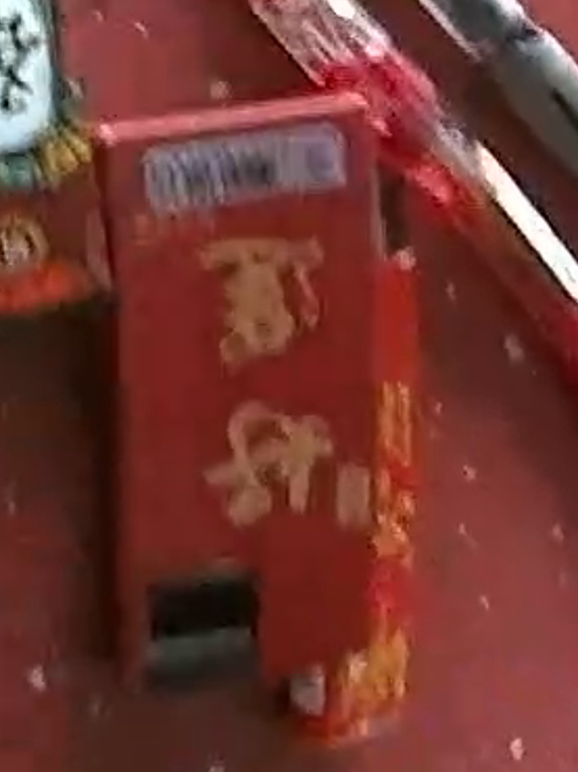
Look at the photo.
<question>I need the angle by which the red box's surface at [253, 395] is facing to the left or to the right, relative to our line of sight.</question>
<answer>21 deg right</answer>
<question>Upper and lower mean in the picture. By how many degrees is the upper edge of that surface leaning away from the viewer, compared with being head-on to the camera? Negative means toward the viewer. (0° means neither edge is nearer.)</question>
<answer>-16</answer>
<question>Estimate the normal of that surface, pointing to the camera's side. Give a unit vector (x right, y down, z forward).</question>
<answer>(0.37, 0.25, -0.90)</answer>
